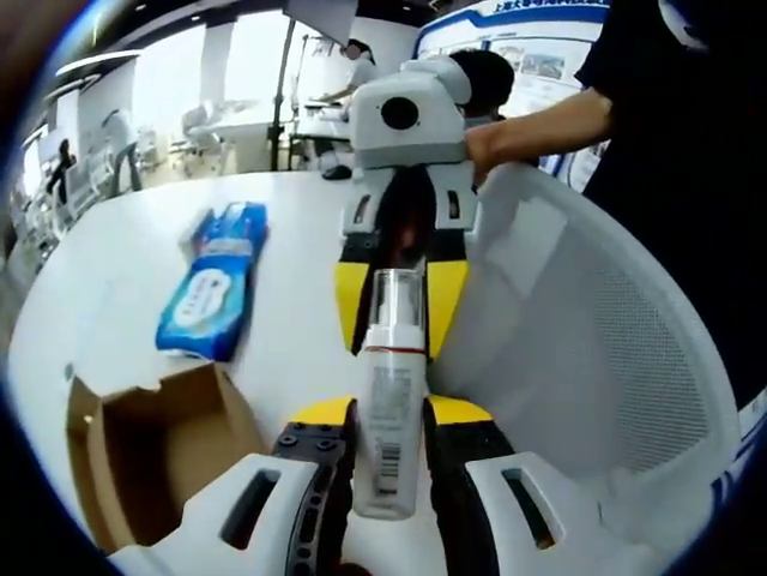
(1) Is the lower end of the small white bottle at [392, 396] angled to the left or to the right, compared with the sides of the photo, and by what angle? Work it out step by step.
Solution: Ends: lower [381, 519]; upper [401, 269]
Result: 4 deg left.
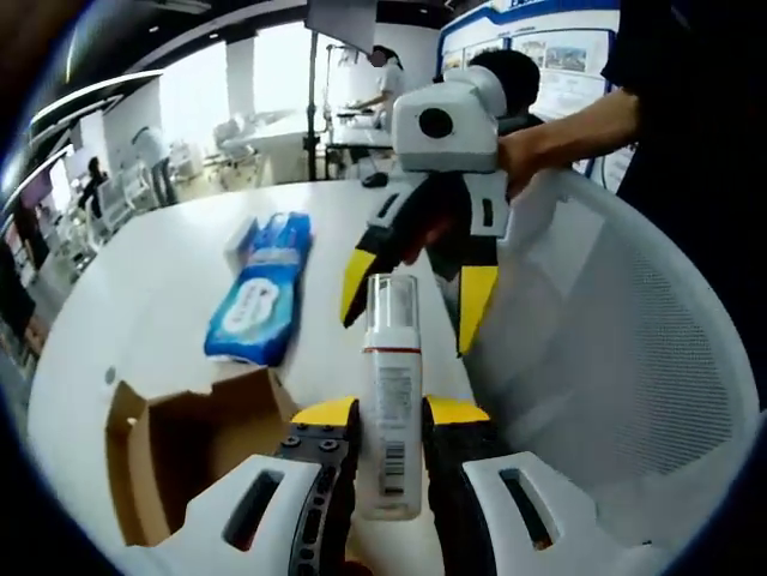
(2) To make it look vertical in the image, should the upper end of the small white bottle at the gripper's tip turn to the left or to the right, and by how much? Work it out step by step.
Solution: Ends: upper [391, 275]; lower [389, 519]
Result: Turn it 1 deg left.
